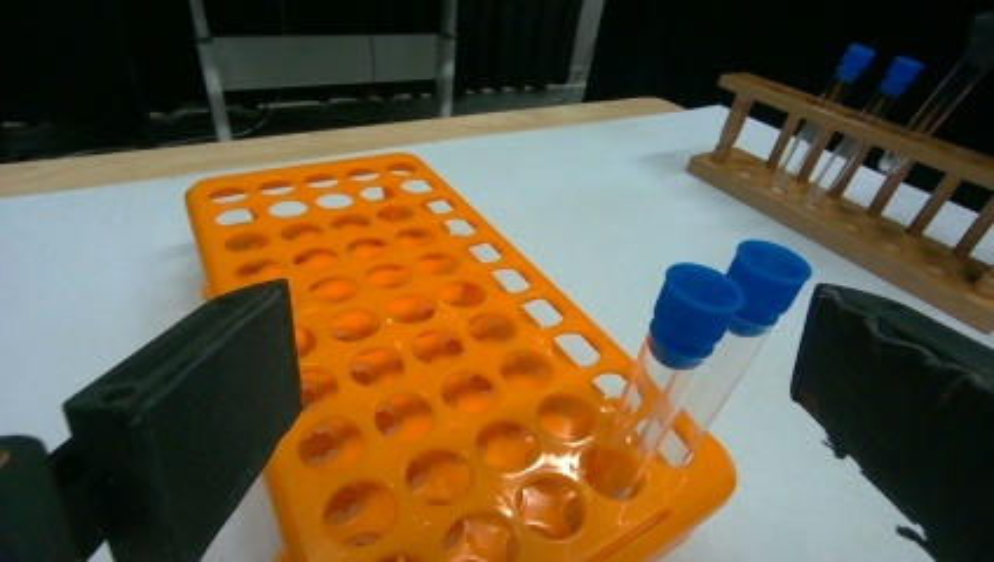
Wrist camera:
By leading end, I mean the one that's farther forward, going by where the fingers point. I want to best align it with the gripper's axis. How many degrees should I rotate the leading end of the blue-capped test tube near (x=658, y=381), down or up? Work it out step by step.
Ends: lower (x=603, y=493); upper (x=712, y=270)
Axis, upper to lower (right, down, forward): [-0.08, 0.74, 0.67]
Fingers: [0.00, -0.30, 0.95]
Result: turn it up by 65 deg
